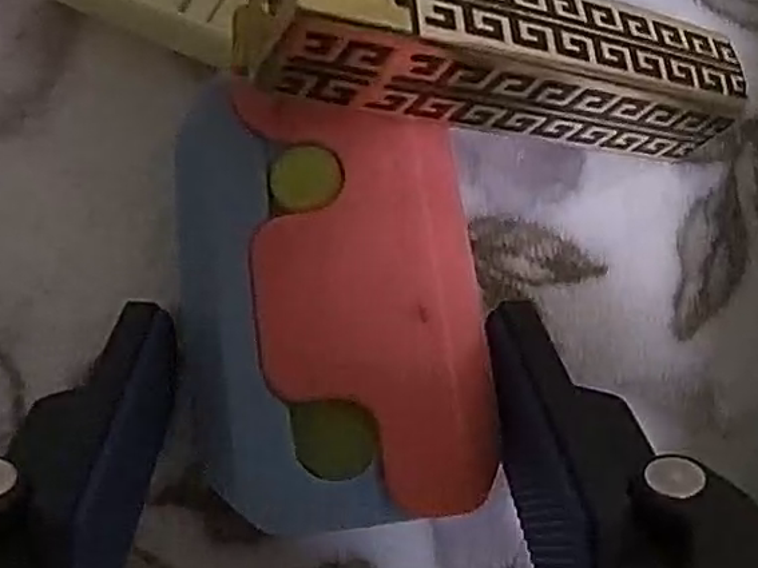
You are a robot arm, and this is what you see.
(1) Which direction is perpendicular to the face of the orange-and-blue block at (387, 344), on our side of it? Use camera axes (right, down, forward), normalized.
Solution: x=-0.06, y=-0.20, z=-0.98
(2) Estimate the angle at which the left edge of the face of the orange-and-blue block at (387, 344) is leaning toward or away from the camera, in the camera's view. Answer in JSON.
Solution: {"direction": "away", "degrees": 3}
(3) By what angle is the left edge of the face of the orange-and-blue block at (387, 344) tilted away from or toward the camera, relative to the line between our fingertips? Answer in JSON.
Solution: {"direction": "away", "degrees": 7}
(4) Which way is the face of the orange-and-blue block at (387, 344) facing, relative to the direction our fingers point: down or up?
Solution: Up
